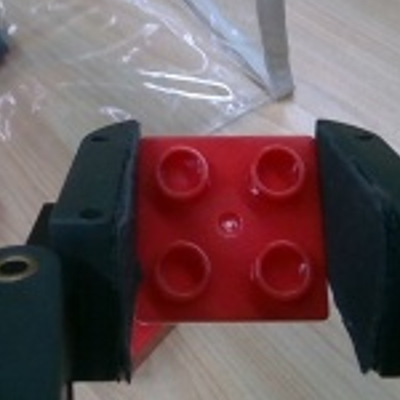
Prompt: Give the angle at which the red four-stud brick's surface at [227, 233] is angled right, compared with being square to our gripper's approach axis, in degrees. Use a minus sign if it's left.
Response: -2

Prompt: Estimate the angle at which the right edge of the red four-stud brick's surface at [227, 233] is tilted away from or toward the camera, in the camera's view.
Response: 4 degrees away from the camera

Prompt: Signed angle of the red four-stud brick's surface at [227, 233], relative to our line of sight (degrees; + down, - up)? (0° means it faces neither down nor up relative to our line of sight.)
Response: -8

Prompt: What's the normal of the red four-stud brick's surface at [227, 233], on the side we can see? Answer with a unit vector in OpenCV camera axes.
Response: [0.02, -0.19, -0.98]

